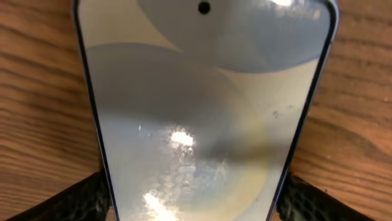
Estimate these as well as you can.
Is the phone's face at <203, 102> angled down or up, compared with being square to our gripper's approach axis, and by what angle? 1° up
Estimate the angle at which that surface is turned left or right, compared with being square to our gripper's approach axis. 0°
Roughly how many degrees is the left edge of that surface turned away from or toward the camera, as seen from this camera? 2° toward
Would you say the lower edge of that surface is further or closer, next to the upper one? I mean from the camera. further
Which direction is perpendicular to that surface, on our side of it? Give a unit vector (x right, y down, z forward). [0.00, 0.43, -0.90]
